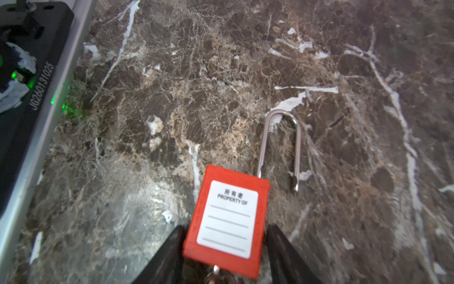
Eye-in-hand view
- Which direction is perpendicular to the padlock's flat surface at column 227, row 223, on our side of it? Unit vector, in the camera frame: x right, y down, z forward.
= (0.02, -0.42, -0.91)
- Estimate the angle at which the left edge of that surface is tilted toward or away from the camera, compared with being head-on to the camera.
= toward the camera by 1 degree
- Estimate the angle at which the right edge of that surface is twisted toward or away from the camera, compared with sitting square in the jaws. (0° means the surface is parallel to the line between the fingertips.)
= 0 degrees
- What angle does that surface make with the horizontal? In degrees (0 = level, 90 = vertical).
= 3 degrees
